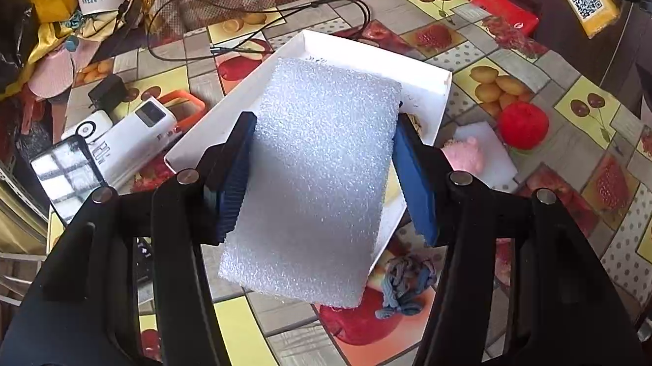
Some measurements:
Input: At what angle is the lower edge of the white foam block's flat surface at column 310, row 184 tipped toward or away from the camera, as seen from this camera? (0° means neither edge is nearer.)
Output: toward by 2 degrees
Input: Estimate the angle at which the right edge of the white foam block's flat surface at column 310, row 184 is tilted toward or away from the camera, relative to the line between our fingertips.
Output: toward by 1 degree
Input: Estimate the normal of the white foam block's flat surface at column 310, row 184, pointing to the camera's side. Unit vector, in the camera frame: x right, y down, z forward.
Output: x=0.01, y=-0.05, z=-1.00
